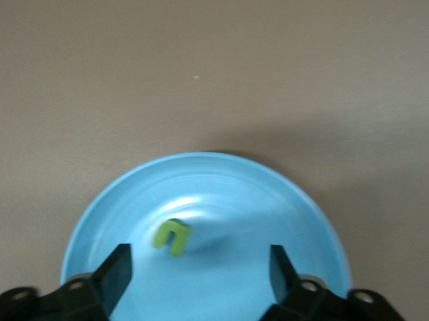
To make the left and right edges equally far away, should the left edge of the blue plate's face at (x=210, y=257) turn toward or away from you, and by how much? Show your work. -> Normal (right, down, forward): (-0.06, 0.03, -1.00)
Result: turn it 4° toward me
